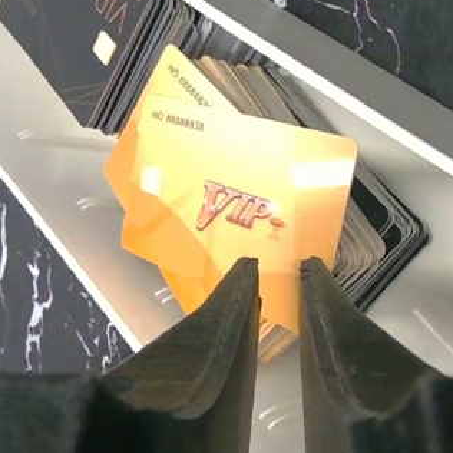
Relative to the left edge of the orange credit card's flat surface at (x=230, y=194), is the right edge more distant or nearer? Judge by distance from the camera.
nearer

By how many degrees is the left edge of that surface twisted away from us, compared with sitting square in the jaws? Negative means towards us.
37

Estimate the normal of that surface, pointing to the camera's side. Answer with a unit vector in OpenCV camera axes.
x=-0.67, y=0.02, z=-0.75

